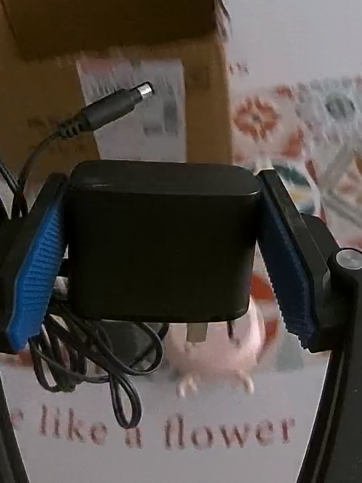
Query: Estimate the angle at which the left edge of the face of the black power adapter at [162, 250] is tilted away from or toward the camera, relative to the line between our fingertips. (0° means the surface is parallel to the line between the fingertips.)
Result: 1 deg away from the camera
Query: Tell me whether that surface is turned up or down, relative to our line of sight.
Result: down
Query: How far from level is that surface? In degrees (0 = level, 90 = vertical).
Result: 47 deg
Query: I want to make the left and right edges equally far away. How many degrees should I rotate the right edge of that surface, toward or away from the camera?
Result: 0 deg
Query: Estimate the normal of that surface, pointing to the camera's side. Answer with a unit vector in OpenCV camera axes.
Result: (0.04, 0.34, -0.94)
